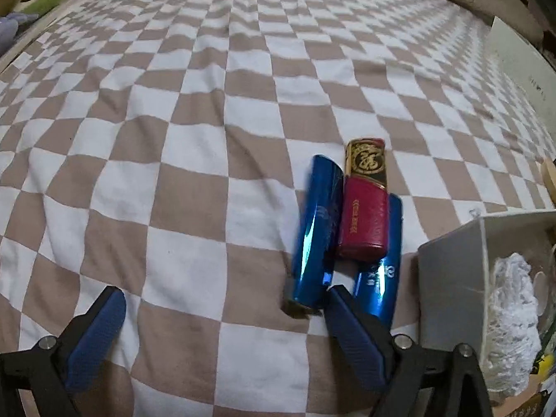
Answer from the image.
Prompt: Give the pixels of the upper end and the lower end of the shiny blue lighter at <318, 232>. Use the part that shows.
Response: <328, 156> and <303, 308>

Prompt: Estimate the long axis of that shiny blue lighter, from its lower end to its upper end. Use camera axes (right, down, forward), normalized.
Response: [0.21, -0.84, 0.50]

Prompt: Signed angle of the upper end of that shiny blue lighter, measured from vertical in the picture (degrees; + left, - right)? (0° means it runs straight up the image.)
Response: -9

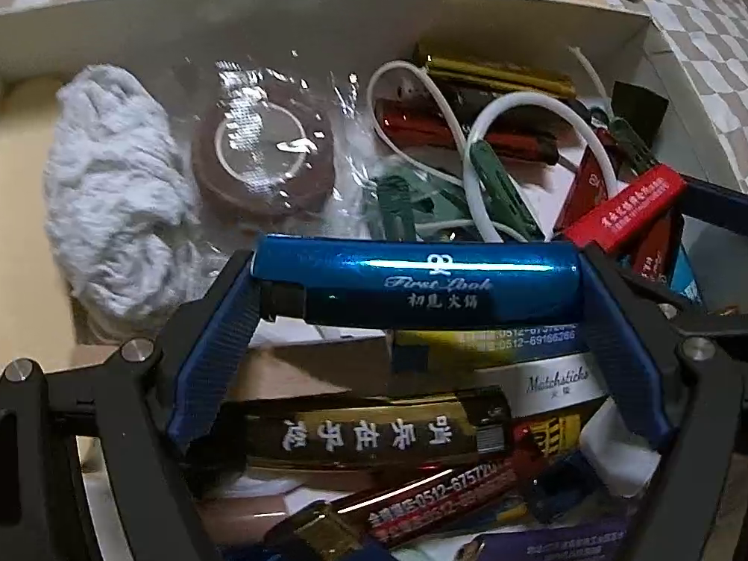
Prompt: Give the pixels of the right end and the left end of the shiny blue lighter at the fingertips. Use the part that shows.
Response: <581, 284> and <251, 275>

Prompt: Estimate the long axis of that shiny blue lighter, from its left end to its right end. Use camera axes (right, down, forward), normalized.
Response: [1.00, 0.05, -0.08]

